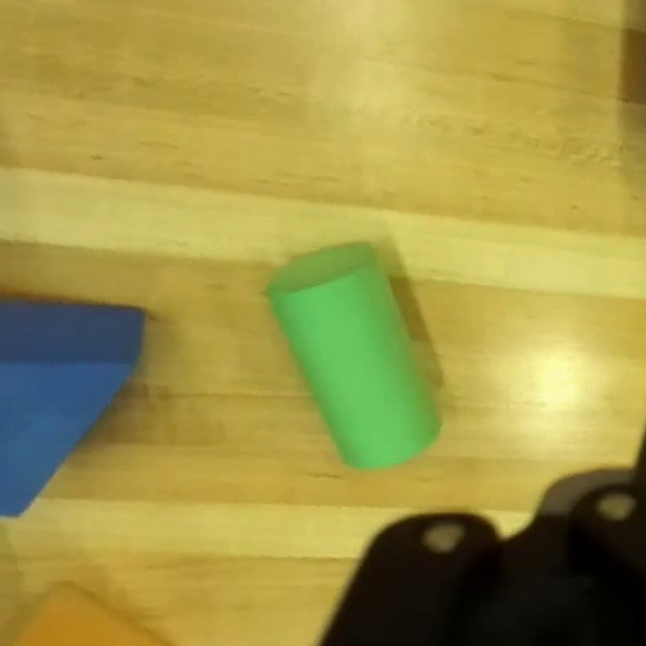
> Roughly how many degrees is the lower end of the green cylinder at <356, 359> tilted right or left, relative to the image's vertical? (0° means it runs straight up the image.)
Right by 23 degrees.
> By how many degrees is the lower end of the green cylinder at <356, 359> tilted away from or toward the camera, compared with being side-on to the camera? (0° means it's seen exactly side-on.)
Away by 22 degrees.
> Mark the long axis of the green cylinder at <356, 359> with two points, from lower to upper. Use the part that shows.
<400, 462> and <312, 253>
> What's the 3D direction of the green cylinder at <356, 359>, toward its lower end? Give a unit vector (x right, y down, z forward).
x=0.34, y=0.88, z=0.32
